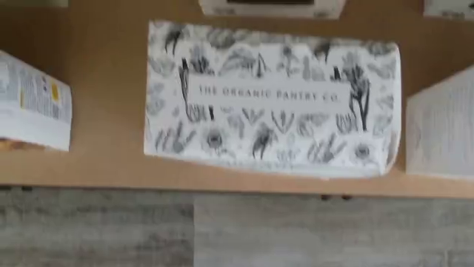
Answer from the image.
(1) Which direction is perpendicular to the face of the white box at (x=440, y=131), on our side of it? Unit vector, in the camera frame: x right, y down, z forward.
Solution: (-1.00, 0.01, 0.06)
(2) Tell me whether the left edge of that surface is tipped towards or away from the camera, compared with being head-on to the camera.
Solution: Away from the camera.
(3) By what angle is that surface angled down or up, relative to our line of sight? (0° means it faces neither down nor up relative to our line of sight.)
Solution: 3° up.
